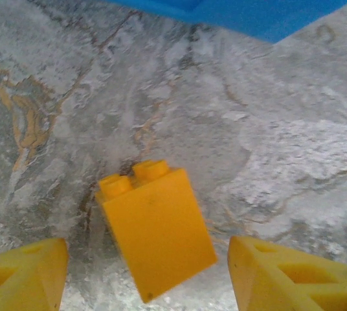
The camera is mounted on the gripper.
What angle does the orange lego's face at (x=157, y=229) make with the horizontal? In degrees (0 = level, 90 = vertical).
1 degree.
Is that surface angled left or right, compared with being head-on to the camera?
Right.
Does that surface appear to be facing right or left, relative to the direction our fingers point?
Right.
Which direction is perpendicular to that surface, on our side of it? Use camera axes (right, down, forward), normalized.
[0.39, -0.03, -0.92]
